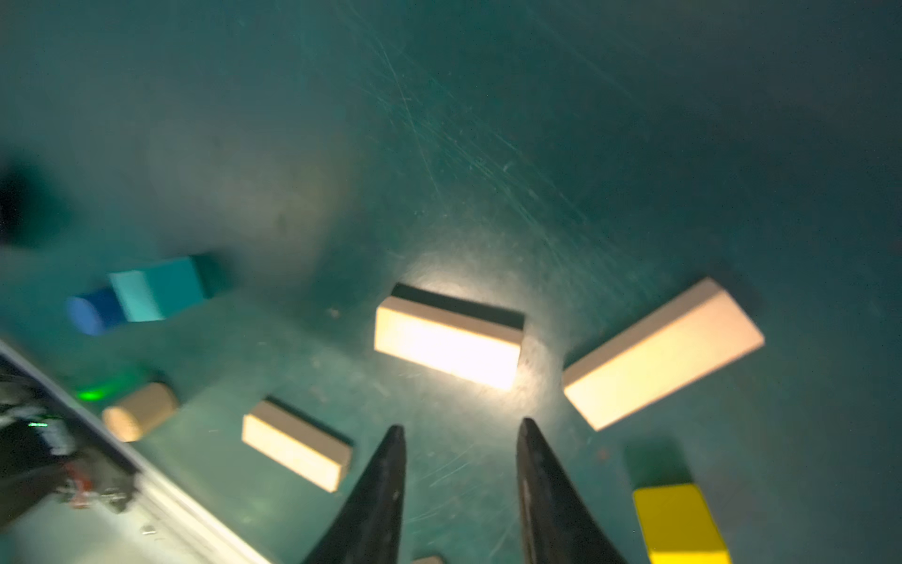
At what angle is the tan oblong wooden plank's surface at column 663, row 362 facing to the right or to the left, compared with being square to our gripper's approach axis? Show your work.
Normal (right, down, forward): (-0.31, 0.32, -0.89)
Fingers: (0.00, -0.51, 0.86)
Result: To the left by 19 deg
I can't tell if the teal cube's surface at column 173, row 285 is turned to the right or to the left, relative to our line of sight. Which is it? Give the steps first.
Normal (right, down, forward): (0.93, -0.06, -0.37)
Result: To the right
